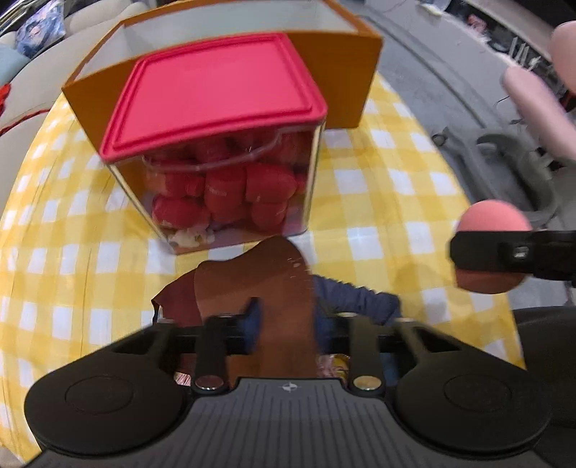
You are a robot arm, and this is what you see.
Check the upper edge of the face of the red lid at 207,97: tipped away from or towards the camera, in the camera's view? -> Away
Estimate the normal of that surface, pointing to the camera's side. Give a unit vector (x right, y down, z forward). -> x=0.03, y=-0.45, z=-0.89
